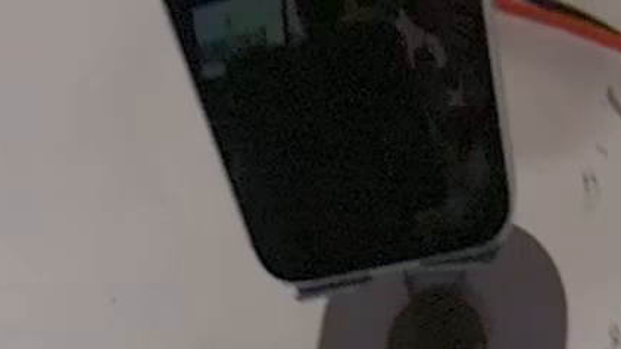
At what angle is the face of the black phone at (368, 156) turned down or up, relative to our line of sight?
down by 28°
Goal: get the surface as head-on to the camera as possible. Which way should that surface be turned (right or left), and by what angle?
turn it right by 7°
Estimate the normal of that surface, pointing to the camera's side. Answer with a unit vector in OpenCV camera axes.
[-0.14, 0.49, -0.86]
